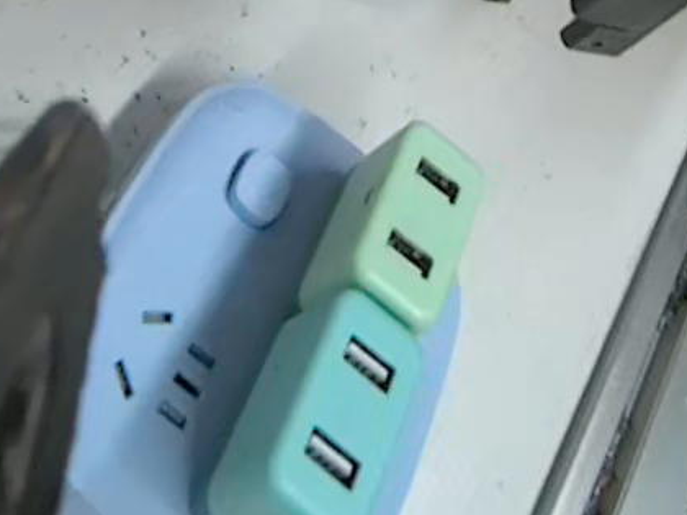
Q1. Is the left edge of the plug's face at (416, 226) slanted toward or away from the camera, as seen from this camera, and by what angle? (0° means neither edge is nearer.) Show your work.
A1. Normal (right, down, forward): x=0.43, y=-0.23, z=-0.87
Result: 30° toward.

